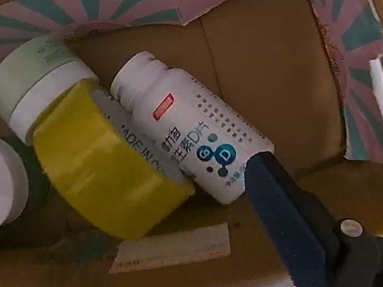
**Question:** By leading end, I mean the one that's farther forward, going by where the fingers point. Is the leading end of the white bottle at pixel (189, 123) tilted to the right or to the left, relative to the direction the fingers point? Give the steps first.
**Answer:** Ends: left (125, 63); right (252, 183)
Axis, right to left (right, down, forward): [-0.72, -0.69, 0.09]
Fingers: [-0.25, -0.48, 0.84]
Result: To the left

